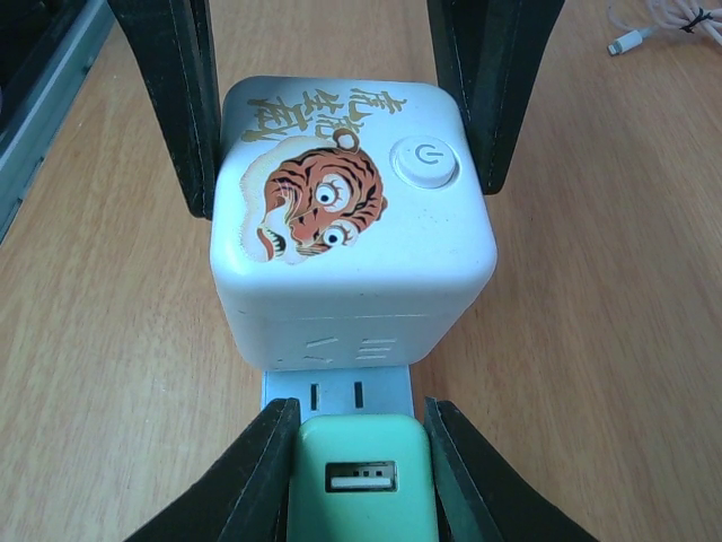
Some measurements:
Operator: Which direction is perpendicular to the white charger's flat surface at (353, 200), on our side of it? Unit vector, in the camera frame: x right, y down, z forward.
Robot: (0.11, -0.47, -0.88)
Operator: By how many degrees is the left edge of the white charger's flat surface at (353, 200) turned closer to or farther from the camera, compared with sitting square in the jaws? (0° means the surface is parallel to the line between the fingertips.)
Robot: 6 deg closer.
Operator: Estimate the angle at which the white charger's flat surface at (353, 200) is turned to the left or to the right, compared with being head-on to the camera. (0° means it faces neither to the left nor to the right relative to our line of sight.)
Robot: 7 deg right.
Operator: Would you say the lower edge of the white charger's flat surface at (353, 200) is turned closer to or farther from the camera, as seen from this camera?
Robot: Closer.
